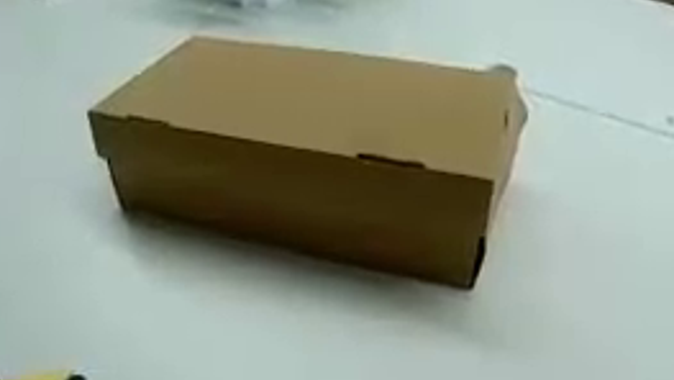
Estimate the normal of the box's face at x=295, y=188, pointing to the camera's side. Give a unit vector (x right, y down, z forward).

(-0.34, 0.60, -0.73)

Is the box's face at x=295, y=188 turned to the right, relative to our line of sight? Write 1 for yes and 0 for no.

0

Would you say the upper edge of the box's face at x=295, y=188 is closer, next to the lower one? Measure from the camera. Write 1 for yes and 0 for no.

1

